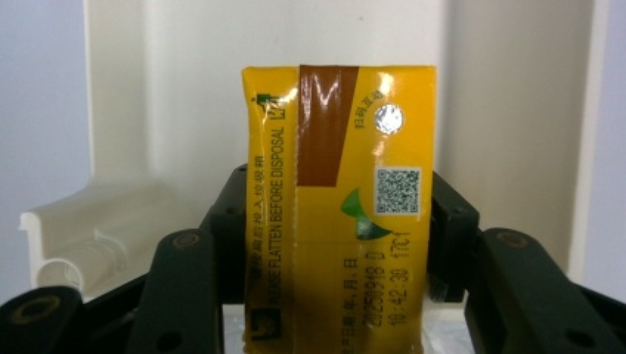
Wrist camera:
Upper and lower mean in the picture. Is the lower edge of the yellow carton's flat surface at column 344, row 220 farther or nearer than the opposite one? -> Farther.
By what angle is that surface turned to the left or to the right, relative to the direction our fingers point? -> 0 deg.
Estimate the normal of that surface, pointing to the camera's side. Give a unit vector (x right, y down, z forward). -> (0.01, 0.12, -0.99)
